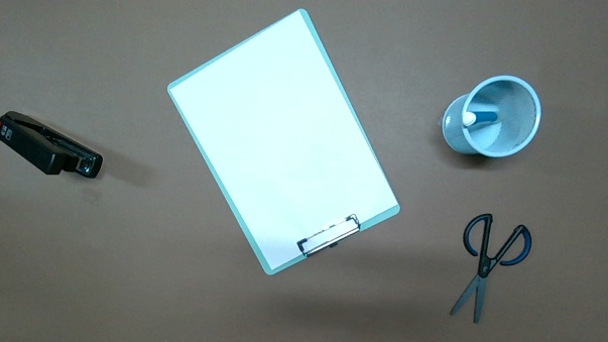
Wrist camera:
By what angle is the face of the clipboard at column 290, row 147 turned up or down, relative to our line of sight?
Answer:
up by 4°
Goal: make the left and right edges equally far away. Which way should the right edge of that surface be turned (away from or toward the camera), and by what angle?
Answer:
turn it away from the camera by 8°
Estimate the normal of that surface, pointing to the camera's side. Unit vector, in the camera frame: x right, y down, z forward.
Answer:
(-0.10, -0.01, -0.99)
